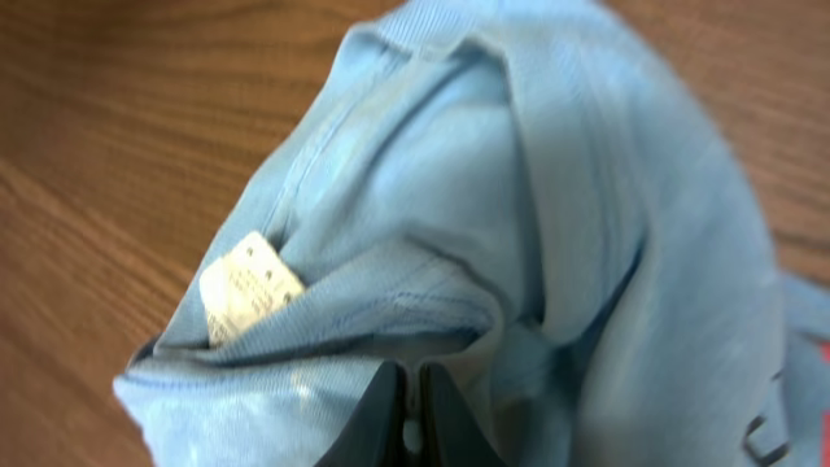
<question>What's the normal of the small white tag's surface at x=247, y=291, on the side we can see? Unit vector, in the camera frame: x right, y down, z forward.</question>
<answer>(-0.12, -0.17, -0.98)</answer>
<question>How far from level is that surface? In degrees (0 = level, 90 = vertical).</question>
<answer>11 degrees.</answer>
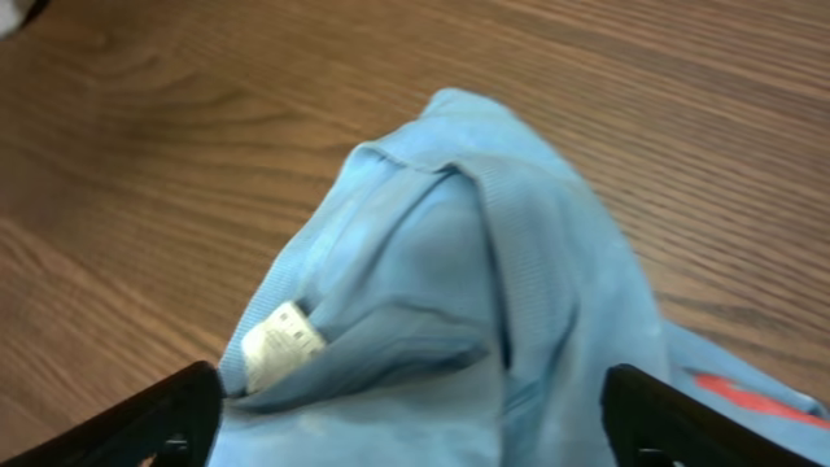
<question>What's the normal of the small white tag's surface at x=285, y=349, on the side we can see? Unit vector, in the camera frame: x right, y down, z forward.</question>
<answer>(0.04, -0.12, -0.99)</answer>
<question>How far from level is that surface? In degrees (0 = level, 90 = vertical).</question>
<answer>12 degrees.</answer>
